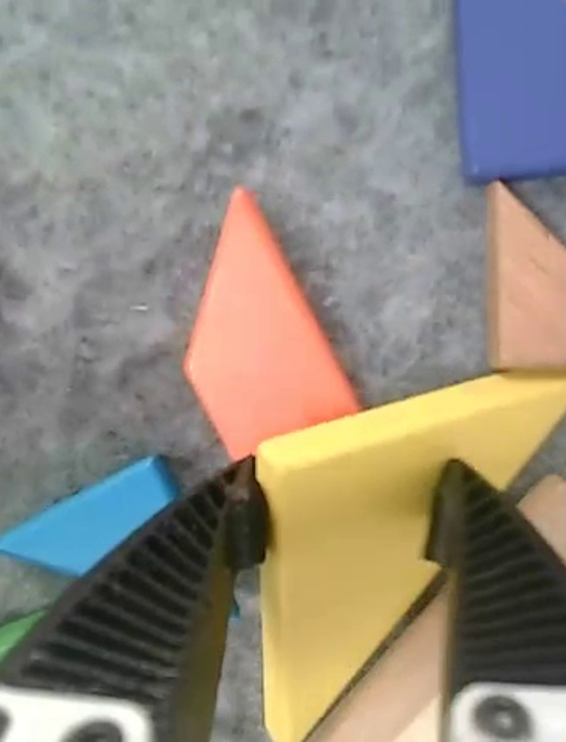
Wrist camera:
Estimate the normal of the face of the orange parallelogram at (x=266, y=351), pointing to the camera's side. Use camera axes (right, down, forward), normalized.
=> x=-0.06, y=0.13, z=-0.99
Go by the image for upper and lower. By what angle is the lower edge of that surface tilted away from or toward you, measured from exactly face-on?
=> 6 degrees away
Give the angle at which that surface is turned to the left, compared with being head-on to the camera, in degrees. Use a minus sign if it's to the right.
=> 5
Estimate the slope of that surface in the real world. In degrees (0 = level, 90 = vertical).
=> 2 degrees
